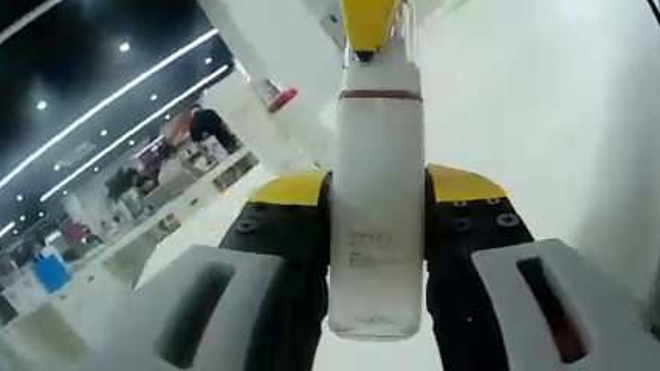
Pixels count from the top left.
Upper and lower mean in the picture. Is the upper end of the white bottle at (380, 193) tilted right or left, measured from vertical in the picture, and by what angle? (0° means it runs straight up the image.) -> right by 1 degree
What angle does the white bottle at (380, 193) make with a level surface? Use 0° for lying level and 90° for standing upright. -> 44 degrees
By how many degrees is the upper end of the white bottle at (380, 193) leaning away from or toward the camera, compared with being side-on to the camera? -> toward the camera by 4 degrees
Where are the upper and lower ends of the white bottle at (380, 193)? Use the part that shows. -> (381, 41) and (377, 340)
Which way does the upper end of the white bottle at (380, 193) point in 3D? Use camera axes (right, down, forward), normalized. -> x=0.04, y=-1.00, z=-0.04
